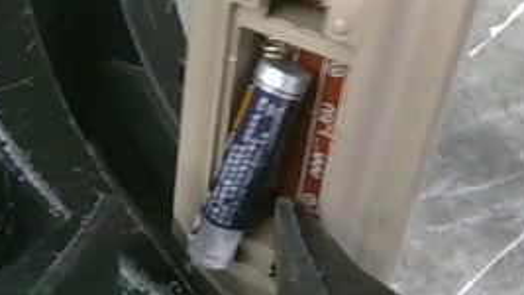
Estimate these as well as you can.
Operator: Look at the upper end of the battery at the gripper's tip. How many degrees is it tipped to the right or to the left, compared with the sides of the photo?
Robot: 22° right
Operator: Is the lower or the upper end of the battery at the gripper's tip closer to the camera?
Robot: upper
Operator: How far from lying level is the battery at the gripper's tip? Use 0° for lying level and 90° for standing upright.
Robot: 16°
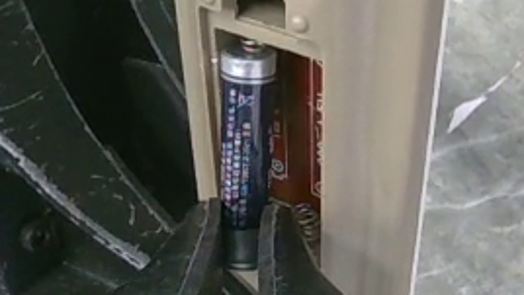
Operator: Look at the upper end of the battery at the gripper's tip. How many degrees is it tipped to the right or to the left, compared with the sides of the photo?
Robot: 3° right
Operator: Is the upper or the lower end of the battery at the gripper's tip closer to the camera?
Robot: upper
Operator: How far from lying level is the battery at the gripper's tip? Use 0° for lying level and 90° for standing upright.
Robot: 13°
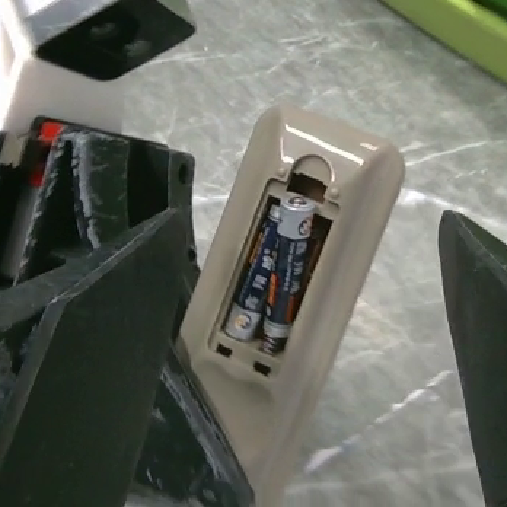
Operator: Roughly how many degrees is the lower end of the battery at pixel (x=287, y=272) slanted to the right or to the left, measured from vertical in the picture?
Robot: 10° left
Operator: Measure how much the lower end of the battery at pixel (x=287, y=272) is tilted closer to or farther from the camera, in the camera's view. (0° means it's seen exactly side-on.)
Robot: 17° farther
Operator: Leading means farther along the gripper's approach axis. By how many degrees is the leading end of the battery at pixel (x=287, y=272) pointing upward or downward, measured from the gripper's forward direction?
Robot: 45° up
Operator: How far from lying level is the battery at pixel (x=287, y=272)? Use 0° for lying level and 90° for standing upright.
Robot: 32°
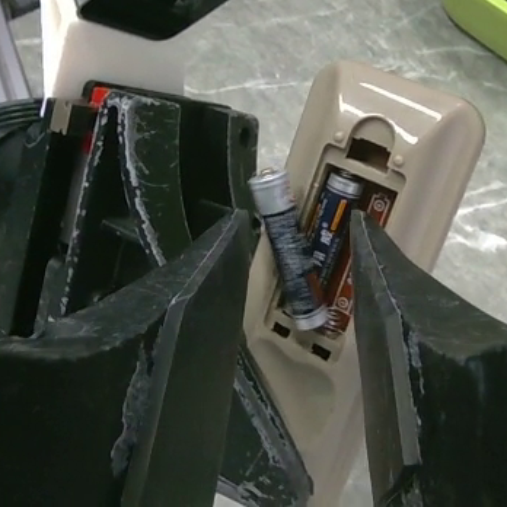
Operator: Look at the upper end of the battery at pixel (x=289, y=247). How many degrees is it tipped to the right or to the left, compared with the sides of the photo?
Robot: 16° left
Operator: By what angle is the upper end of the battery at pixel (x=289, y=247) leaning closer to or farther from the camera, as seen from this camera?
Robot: 8° closer
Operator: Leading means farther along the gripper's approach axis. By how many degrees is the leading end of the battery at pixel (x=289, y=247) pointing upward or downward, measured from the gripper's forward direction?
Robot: 40° up
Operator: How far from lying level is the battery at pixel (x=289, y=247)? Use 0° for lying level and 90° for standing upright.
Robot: 27°
